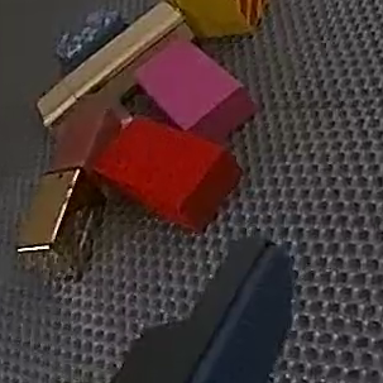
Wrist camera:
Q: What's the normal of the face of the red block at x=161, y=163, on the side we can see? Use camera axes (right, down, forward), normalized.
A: [-0.50, -0.58, -0.64]
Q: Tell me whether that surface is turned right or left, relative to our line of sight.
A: Left.
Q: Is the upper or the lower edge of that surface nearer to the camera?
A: The lower edge.
